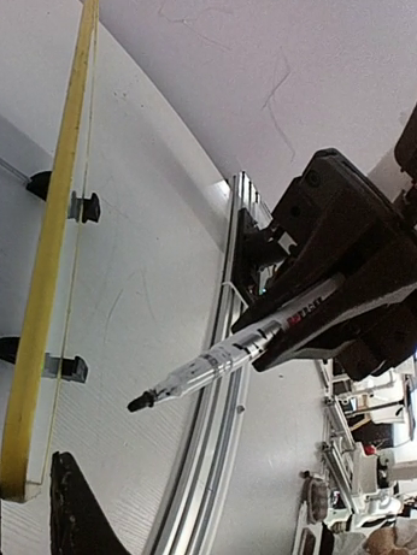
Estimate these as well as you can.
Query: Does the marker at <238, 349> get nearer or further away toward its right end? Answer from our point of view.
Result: Further away
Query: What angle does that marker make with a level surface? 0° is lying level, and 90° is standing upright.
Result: 21 degrees
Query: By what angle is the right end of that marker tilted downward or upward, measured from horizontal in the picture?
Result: 33 degrees upward
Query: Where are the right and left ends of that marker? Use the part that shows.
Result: <341, 276> and <130, 412>
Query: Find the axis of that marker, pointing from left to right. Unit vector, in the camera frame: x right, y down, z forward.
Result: (0.67, -0.29, 0.68)
